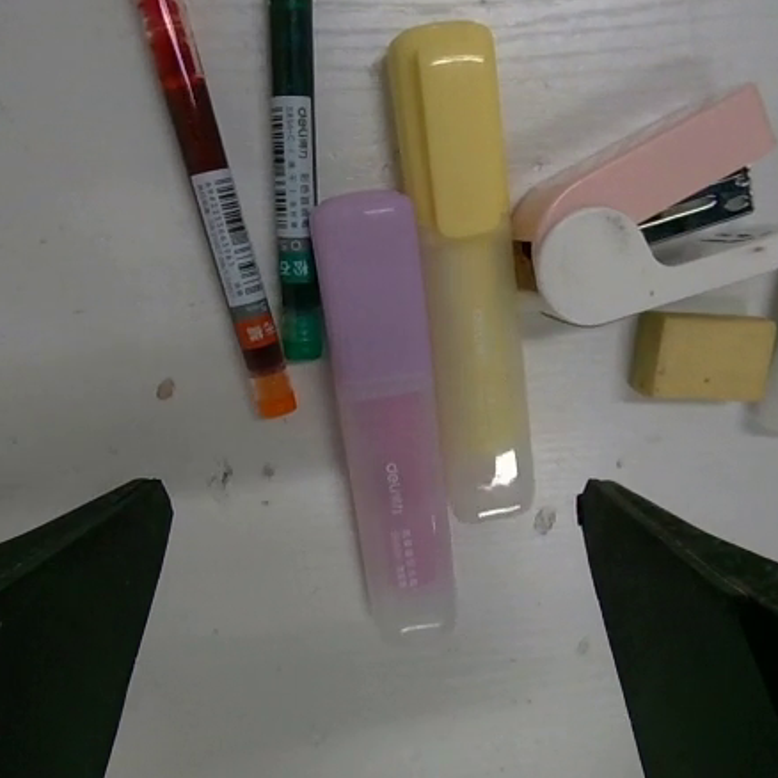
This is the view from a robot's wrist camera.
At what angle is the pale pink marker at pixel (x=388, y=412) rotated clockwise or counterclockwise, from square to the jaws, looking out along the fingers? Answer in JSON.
{"direction": "CCW", "degrees": 6}
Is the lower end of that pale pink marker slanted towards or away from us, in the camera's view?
Away.
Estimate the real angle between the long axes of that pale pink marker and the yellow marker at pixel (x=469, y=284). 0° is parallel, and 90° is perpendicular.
3 deg.
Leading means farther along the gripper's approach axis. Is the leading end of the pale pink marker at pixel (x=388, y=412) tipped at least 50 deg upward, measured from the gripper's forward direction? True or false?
True.
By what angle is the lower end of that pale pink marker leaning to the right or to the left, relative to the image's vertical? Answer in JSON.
{"direction": "right", "degrees": 6}
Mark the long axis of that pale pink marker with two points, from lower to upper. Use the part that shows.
(x=413, y=632) and (x=363, y=191)
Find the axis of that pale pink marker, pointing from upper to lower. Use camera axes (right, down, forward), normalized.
(0.10, 0.95, 0.31)
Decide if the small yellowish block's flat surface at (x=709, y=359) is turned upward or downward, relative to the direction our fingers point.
Up.
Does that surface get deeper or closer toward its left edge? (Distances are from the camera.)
Closer.
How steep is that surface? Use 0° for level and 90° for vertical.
1 deg.
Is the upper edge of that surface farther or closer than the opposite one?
Closer.
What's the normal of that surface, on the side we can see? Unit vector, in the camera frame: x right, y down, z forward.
(0.13, 0.25, -0.96)
